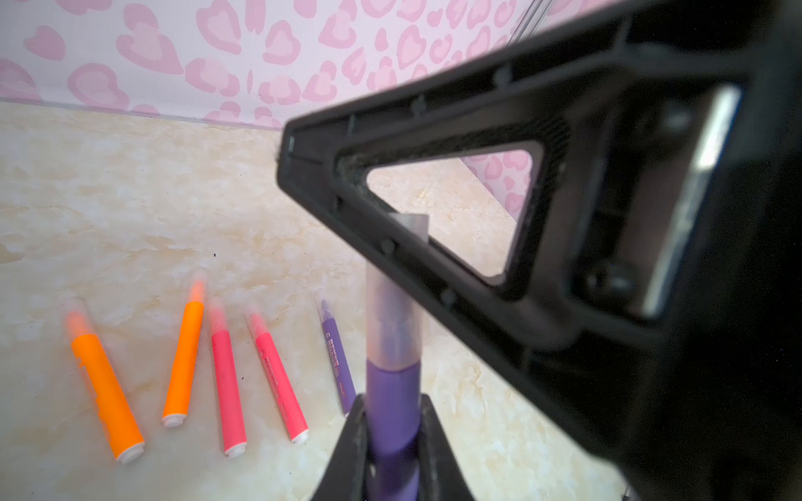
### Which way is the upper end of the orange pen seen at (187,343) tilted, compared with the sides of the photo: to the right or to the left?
right

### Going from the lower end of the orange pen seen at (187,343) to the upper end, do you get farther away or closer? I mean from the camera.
farther away

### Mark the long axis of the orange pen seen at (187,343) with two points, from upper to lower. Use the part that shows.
(200,271) and (173,427)

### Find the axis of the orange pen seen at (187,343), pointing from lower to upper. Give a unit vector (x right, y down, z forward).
(-0.30, -0.72, 0.62)

